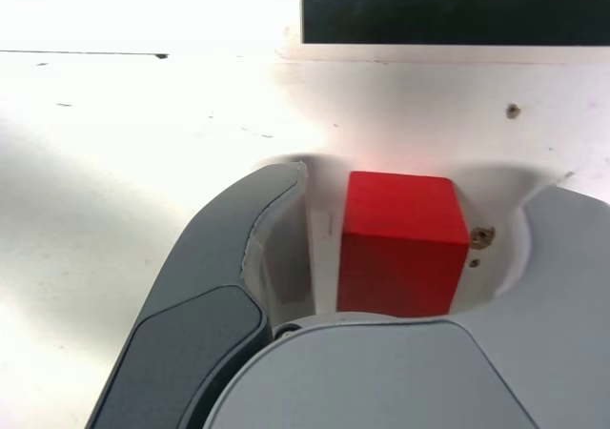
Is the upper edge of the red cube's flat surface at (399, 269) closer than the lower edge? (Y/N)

Y

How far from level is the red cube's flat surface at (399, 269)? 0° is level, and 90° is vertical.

2 degrees.

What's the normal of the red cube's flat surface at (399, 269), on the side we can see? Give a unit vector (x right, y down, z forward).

(-0.17, 0.55, -0.82)

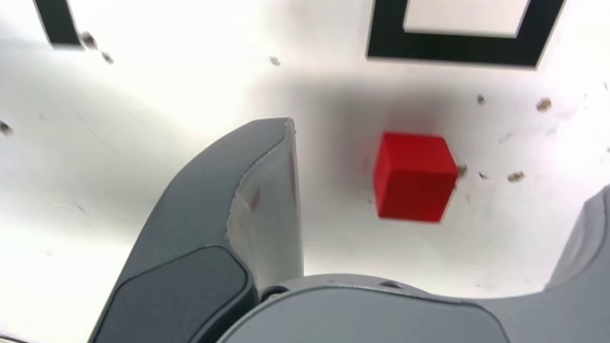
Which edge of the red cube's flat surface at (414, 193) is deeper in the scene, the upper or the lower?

Lower.

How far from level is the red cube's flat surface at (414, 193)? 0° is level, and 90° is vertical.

2 degrees.

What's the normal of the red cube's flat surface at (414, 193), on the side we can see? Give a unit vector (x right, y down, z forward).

(-0.02, 0.59, -0.81)

